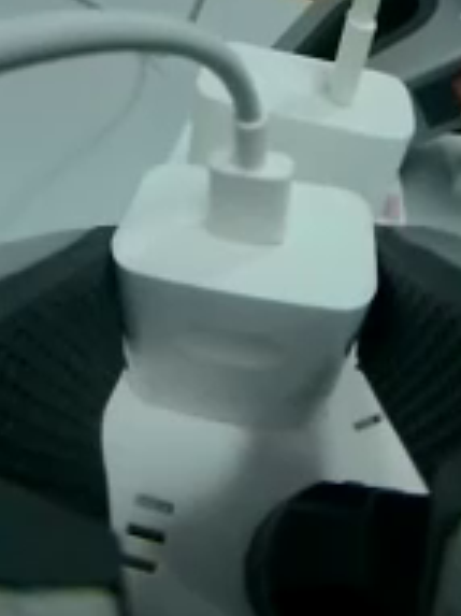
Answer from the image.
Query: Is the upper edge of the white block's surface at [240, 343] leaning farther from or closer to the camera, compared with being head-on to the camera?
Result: Closer
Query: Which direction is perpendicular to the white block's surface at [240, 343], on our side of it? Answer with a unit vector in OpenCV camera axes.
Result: [-0.16, 0.84, -0.52]
